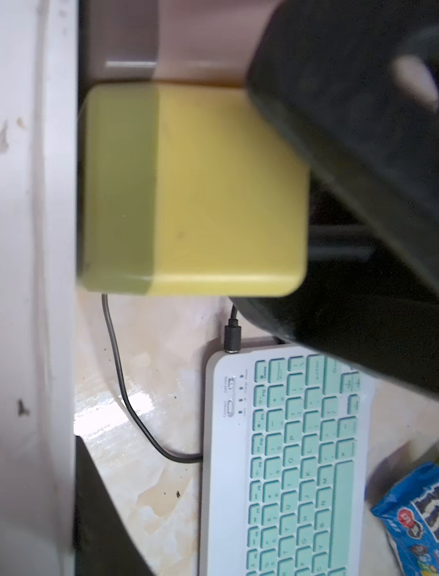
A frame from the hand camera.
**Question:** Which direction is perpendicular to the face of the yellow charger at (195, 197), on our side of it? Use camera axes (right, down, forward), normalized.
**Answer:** [0.57, 0.05, -0.82]

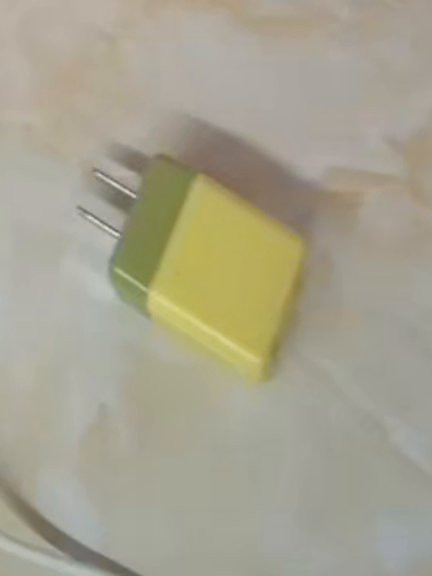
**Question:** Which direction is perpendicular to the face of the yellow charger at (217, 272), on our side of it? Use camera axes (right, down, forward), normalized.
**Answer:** [-0.02, -0.23, -0.97]

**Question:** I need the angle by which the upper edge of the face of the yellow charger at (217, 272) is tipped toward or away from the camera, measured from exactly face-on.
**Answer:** 14 degrees away

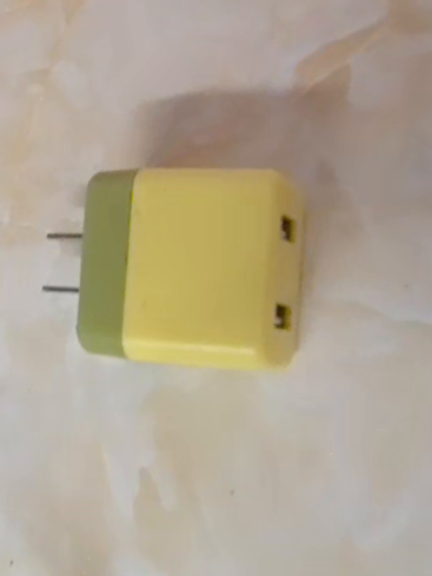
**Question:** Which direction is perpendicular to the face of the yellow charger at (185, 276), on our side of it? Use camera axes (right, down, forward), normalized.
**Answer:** [-0.32, -0.07, -0.95]

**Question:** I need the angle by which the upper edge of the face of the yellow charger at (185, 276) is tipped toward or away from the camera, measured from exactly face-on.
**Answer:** 5 degrees away

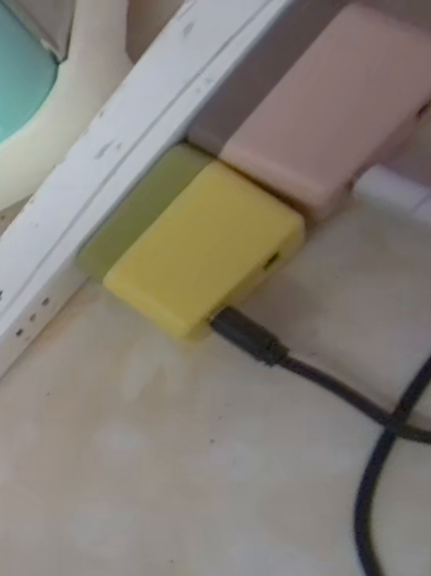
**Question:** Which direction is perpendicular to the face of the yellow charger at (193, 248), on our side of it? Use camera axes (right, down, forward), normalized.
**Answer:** [-0.10, -0.19, -0.98]

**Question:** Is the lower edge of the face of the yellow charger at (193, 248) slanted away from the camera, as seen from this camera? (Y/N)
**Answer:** N

